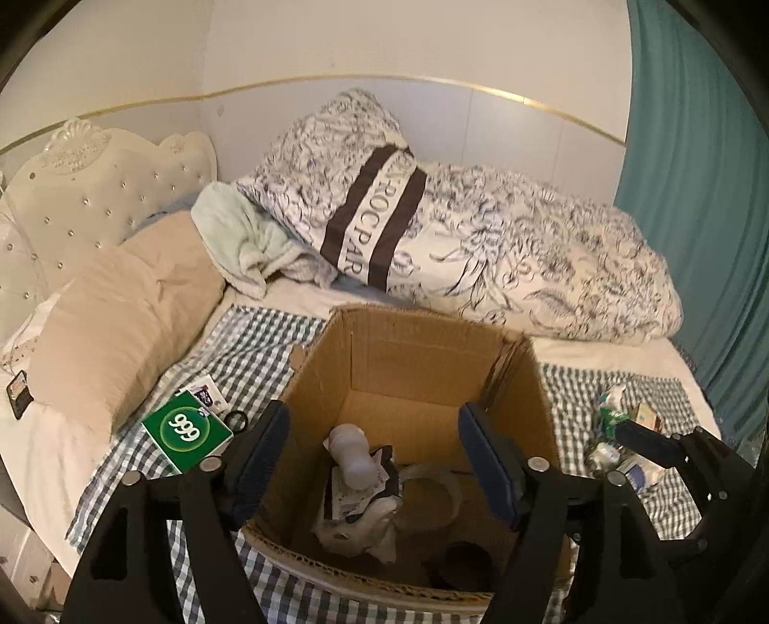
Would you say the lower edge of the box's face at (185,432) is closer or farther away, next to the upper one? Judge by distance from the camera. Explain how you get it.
Normal (right, down, forward): (0.25, -0.83, -0.51)
Result: closer

